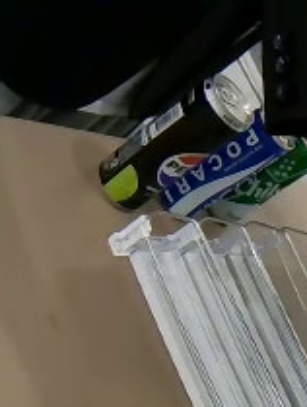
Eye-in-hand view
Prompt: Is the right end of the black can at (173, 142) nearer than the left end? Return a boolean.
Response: True

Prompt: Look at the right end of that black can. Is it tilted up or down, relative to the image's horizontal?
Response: Up.

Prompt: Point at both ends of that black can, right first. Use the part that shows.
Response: (243, 94) and (105, 193)

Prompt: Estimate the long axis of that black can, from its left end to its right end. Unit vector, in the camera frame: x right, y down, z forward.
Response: x=0.70, y=-0.49, z=-0.51

